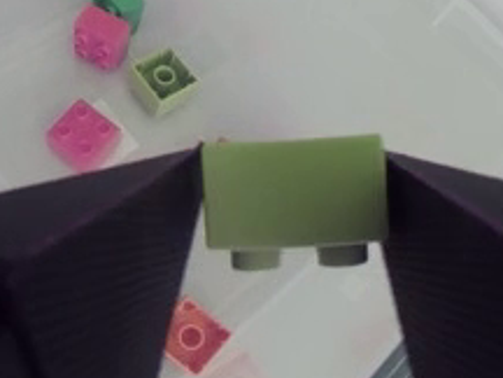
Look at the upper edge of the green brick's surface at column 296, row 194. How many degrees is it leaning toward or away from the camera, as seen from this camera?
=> toward by 10°
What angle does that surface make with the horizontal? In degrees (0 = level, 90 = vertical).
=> 34°
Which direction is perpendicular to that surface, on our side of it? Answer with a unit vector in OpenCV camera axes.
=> x=-0.07, y=0.16, z=-0.98
